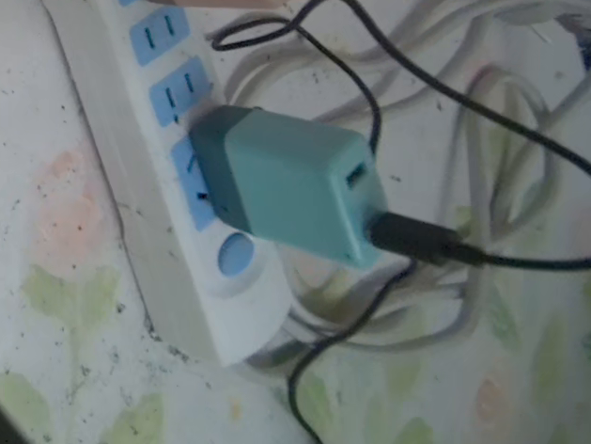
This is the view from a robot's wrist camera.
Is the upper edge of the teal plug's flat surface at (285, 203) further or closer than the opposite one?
closer
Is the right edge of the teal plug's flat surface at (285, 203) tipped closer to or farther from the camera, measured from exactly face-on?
closer
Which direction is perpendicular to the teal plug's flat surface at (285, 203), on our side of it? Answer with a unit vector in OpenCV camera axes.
(-0.45, 0.56, -0.70)
